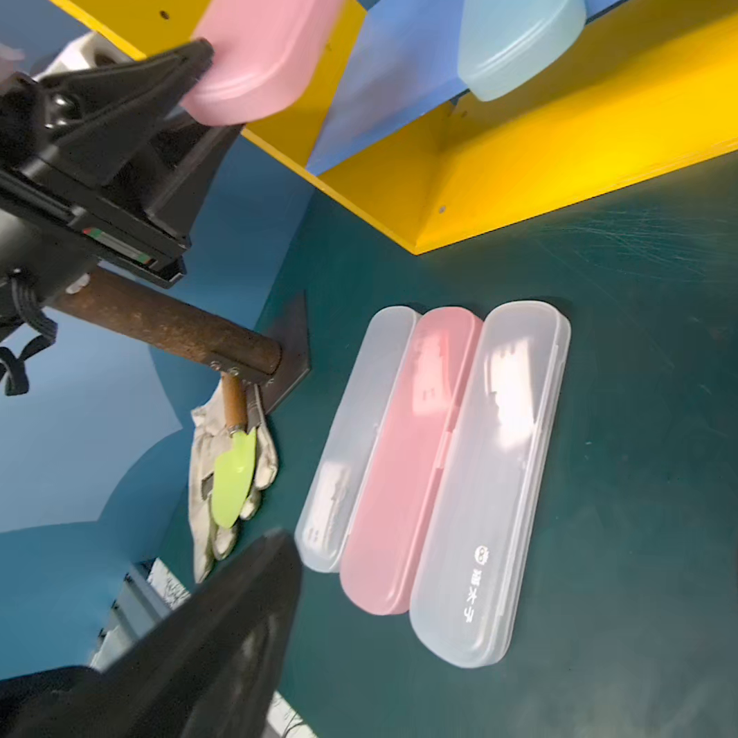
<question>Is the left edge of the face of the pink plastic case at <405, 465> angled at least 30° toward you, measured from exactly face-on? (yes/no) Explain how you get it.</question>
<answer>Normal (right, down, forward): [-0.74, -0.35, -0.57]
Result: no</answer>
